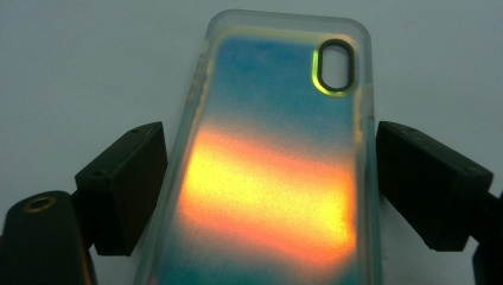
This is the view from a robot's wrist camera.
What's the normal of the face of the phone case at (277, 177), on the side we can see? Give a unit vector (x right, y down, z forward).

x=-0.01, y=-0.40, z=-0.92

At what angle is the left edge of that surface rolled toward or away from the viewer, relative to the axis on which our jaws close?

away from the viewer by 1°

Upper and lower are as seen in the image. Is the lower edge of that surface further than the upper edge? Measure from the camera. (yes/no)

no

